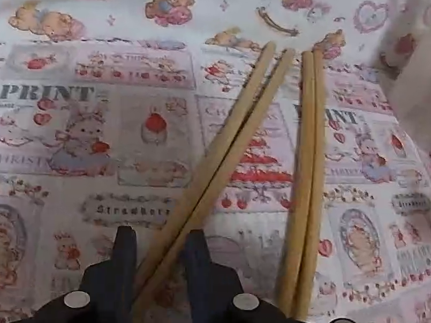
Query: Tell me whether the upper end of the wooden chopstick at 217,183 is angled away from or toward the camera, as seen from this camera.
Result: Away.
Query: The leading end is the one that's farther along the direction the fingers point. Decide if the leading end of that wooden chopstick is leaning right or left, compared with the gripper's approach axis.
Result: Right.
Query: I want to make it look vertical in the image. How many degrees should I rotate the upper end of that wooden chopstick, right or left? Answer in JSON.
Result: {"turn": "left", "degrees": 31}
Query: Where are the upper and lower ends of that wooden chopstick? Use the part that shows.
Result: 291,49 and 133,313
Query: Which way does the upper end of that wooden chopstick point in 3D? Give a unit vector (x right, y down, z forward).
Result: (0.42, -0.67, 0.61)
